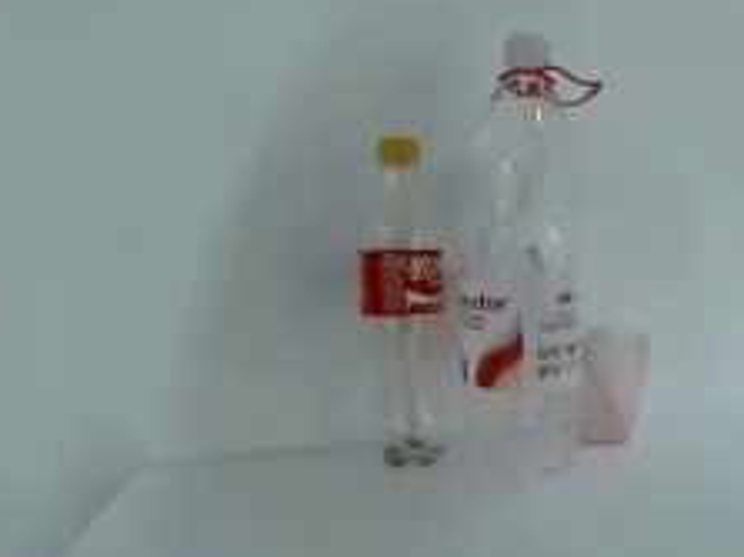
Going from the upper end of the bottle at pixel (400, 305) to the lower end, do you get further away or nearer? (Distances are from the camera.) further away
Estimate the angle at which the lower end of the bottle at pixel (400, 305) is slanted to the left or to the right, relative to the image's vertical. 1 deg right
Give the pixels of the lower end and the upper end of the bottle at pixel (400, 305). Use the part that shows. (406, 464) and (403, 138)
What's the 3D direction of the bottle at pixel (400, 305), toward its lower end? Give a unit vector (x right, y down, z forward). (0.01, 0.99, 0.13)
